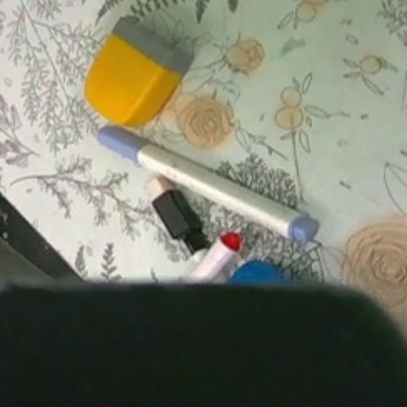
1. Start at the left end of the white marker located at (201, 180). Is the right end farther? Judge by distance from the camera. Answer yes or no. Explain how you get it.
Ends: right (314, 237); left (100, 130)
Axis, left to right (right, down, forward): [0.78, 0.42, -0.46]
Result: No
